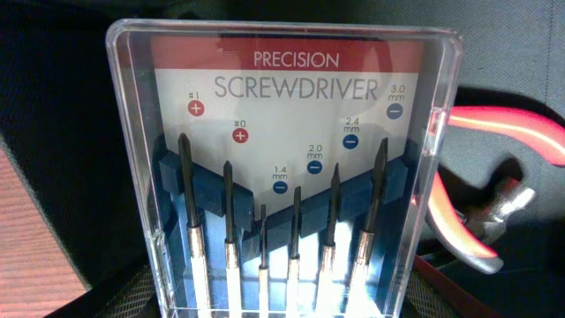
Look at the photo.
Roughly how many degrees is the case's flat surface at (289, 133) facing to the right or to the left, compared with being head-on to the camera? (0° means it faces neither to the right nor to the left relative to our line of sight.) Right by 1°.
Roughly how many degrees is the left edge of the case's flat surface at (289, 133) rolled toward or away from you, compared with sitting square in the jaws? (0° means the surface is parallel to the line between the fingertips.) 0°.
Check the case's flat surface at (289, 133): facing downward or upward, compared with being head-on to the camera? Down.
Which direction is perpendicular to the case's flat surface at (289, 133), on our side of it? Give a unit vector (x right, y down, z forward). x=0.00, y=0.32, z=-0.95
